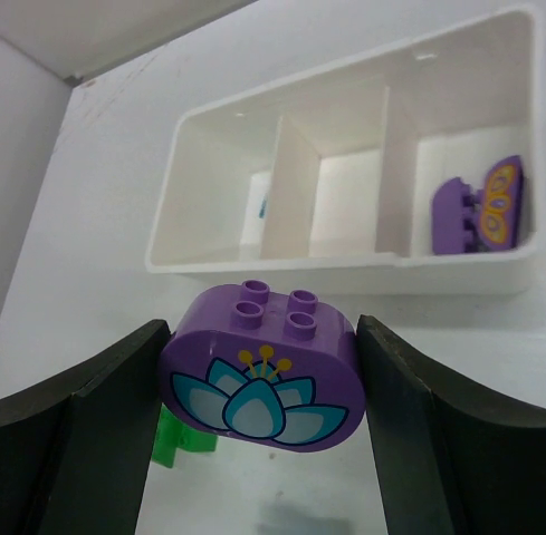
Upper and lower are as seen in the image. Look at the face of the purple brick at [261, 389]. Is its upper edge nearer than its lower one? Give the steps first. Normal (right, down, forward): [-0.11, 0.48, -0.87]
Result: yes
